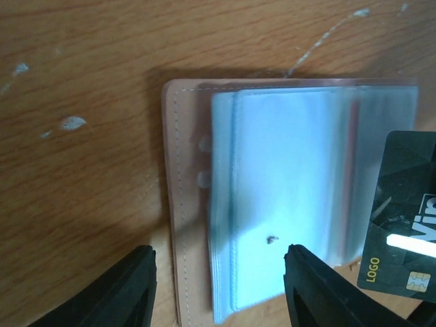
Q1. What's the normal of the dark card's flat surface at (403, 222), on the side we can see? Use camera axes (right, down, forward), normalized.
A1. x=-0.37, y=0.21, z=-0.91

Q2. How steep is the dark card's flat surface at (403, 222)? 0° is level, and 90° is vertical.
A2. 51°

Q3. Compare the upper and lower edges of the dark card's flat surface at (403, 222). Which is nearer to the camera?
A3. The upper edge

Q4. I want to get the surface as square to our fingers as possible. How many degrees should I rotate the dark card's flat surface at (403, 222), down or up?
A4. Turn it 12° down

